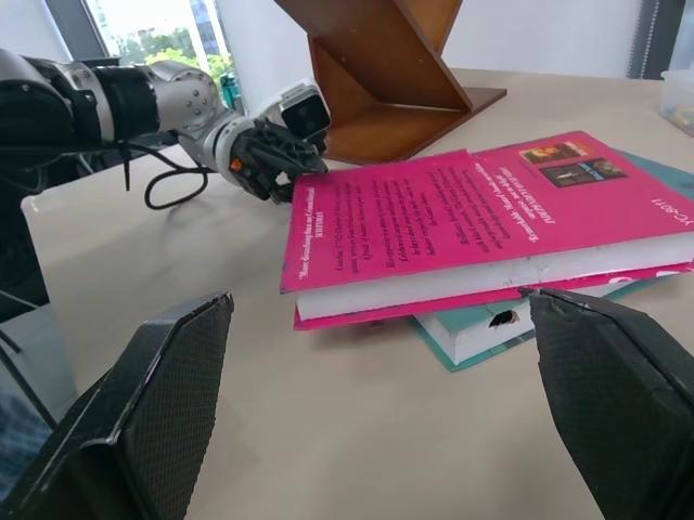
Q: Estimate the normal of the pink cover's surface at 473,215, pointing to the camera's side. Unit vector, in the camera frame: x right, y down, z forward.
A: [-0.16, -0.81, -0.56]
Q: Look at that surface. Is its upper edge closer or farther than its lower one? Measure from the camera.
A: farther
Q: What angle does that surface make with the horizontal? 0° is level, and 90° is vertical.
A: 2 degrees
